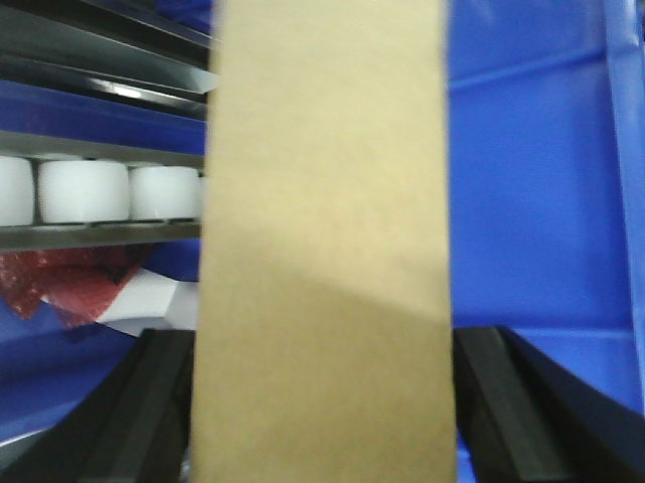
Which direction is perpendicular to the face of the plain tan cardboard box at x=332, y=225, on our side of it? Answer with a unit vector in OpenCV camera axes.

[-0.06, -0.13, -0.99]

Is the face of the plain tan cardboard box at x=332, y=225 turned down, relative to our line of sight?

no

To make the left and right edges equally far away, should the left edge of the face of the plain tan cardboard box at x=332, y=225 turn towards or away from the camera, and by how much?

turn it towards the camera by 2 deg

